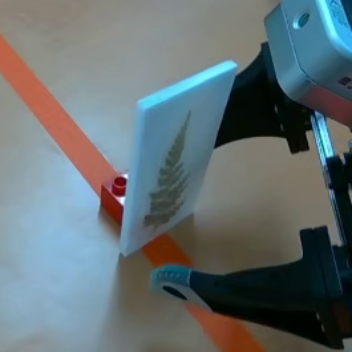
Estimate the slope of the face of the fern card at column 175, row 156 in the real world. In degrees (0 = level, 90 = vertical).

85°

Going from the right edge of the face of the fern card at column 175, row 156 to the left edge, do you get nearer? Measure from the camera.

yes

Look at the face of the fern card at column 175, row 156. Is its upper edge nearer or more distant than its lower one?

nearer

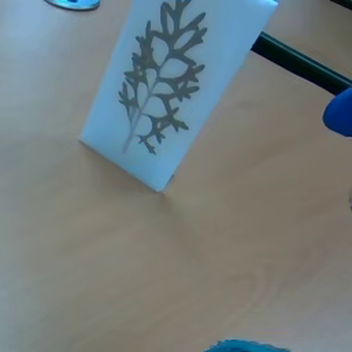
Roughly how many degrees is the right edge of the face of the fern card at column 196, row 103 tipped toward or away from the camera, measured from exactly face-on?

22° toward the camera

